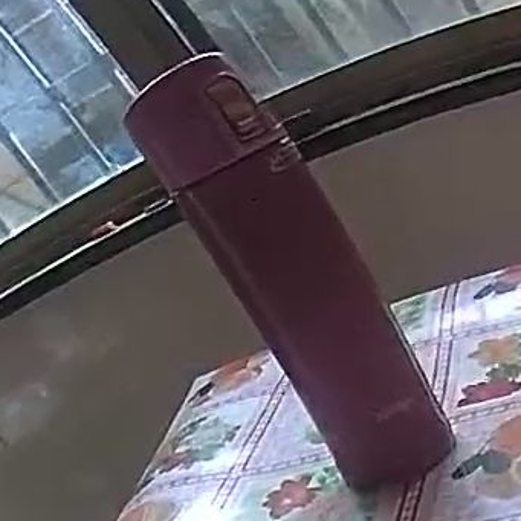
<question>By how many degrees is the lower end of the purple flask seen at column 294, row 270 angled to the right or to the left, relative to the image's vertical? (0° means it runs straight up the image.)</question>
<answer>31 degrees to the right</answer>
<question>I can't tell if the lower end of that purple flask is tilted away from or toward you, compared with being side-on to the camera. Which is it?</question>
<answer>away from me</answer>
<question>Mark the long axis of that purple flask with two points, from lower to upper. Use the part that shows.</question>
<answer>column 406, row 480 and column 163, row 72</answer>
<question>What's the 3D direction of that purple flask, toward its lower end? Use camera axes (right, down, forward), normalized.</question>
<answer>(0.47, 0.86, 0.18)</answer>
